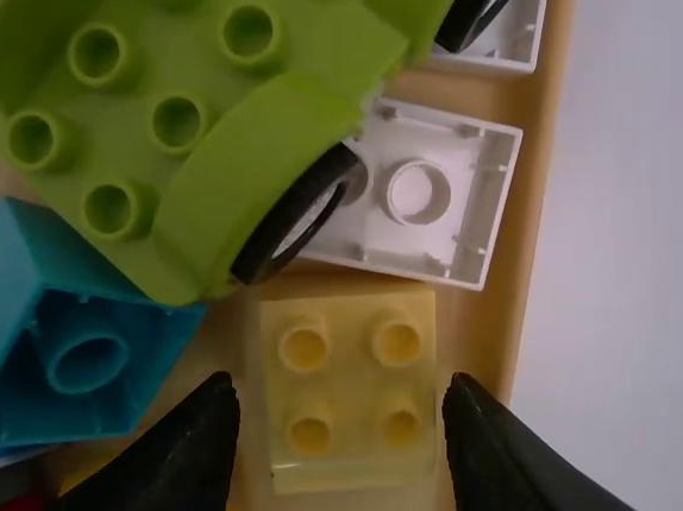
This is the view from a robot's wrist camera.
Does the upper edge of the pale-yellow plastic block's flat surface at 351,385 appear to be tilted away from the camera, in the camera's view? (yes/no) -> No
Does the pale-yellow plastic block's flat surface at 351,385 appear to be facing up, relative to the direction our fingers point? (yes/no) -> Yes
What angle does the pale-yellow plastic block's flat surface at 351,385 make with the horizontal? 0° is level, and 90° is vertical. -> 3°
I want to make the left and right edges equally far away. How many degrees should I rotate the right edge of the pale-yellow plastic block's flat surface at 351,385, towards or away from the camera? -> Turn it 4° towards the camera
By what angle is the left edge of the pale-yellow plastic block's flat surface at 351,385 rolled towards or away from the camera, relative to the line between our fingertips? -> 2° towards the camera
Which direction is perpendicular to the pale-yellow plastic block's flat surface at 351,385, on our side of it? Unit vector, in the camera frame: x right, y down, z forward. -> [0.04, 0.16, -0.99]
